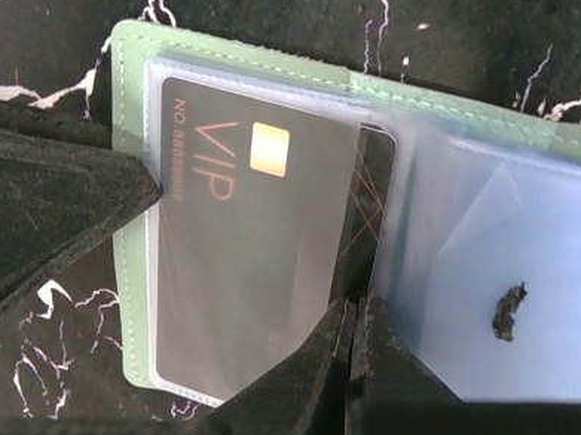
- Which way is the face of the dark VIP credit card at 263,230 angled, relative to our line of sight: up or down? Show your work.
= Normal (right, down, forward): (-0.45, 0.36, -0.82)
Result: Down
